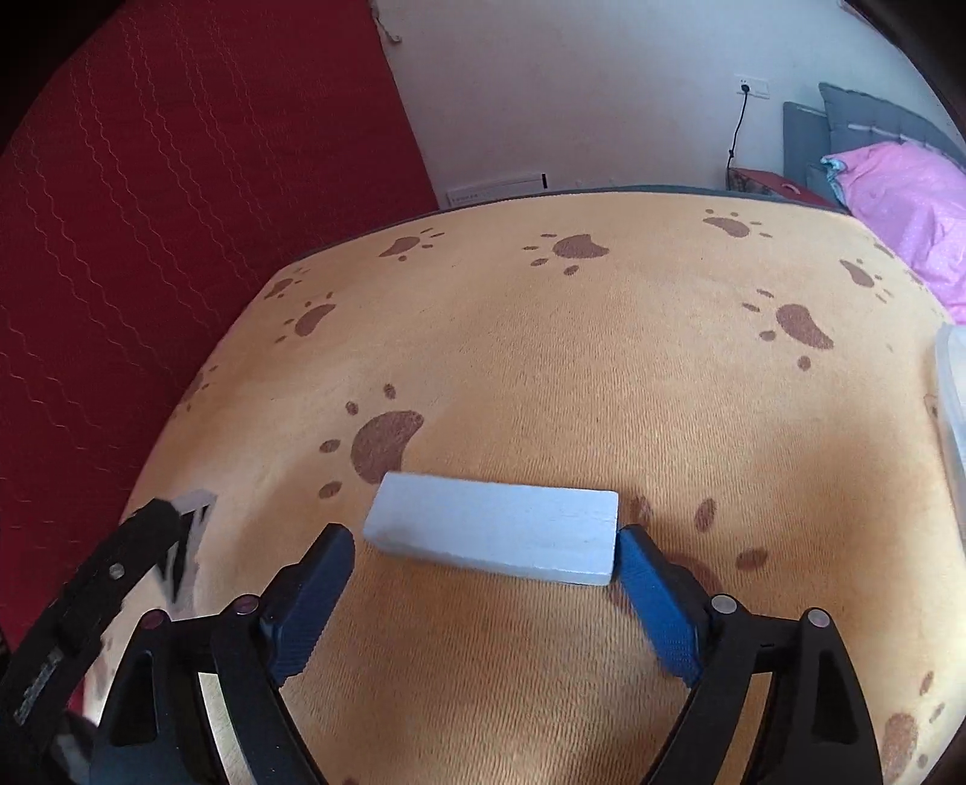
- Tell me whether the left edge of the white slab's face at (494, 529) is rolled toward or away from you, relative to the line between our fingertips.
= Away.
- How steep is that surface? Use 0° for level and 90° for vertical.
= 1°.
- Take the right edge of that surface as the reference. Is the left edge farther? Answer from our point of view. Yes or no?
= Yes.
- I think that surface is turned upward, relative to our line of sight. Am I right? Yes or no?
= Yes.
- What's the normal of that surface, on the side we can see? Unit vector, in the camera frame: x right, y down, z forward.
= [-0.24, -0.64, -0.73]
